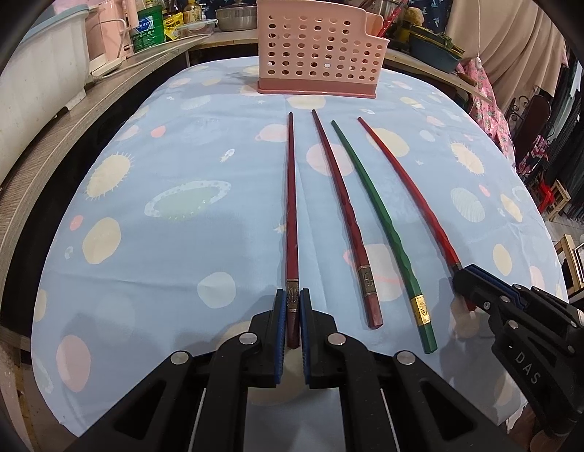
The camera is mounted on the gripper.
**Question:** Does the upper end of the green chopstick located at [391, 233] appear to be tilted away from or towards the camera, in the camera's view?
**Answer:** away from the camera

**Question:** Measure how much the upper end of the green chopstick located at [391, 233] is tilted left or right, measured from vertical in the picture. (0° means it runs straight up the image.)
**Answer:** left by 23 deg

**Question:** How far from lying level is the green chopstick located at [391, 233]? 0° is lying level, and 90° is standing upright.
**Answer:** 0 deg

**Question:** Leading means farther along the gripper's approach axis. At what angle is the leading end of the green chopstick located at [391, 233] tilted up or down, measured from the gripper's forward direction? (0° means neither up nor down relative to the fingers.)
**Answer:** up by 44 deg

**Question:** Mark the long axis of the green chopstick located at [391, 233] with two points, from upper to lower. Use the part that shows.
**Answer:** [332, 121] and [431, 352]

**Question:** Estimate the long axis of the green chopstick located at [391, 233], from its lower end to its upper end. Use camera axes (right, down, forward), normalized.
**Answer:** [-0.18, -0.82, 0.54]

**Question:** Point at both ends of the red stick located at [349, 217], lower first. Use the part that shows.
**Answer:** [376, 328] and [312, 109]

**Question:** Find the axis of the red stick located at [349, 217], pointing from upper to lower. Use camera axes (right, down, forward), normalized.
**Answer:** [0.10, 0.83, -0.55]

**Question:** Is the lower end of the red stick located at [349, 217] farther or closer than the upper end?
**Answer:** closer

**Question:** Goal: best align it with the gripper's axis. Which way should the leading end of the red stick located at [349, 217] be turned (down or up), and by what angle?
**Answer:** turn it down by 44 deg

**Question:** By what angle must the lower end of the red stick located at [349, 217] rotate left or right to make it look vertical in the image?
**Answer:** turn it left by 16 deg

